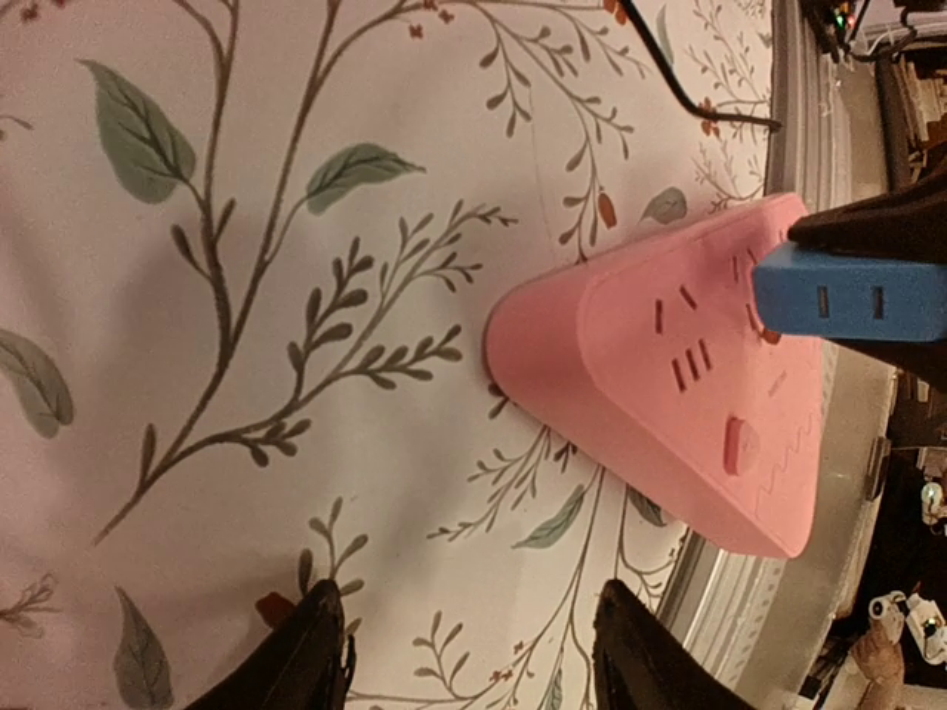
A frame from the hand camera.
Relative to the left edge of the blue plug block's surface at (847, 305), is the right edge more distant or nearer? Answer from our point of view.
Nearer.
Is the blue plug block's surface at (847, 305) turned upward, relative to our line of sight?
No.
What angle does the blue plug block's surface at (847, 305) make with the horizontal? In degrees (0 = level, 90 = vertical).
87°.
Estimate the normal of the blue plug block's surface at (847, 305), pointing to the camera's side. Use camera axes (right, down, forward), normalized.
(-0.73, 0.43, -0.53)
